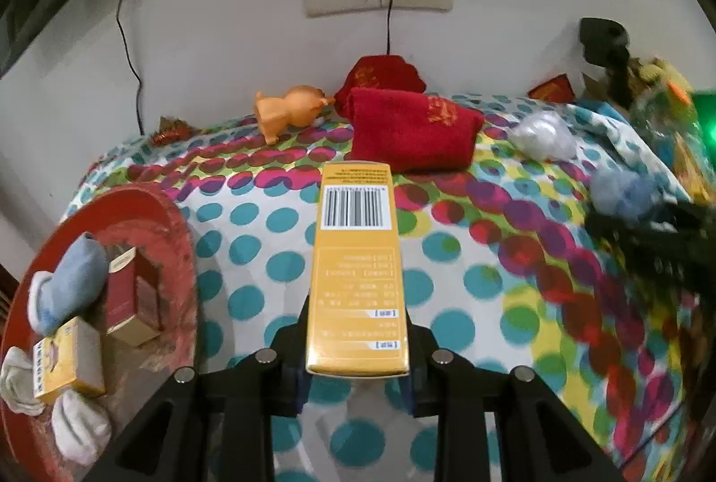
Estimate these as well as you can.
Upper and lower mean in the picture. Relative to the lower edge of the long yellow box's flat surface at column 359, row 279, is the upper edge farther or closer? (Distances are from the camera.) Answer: farther
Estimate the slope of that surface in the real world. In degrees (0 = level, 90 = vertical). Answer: 11 degrees
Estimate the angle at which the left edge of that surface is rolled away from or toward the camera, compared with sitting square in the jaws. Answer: 1 degree away
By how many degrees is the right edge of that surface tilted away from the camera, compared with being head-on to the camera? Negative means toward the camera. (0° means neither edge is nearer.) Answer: 1
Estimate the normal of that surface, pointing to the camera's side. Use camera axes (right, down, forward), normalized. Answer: (0.00, -0.48, -0.88)
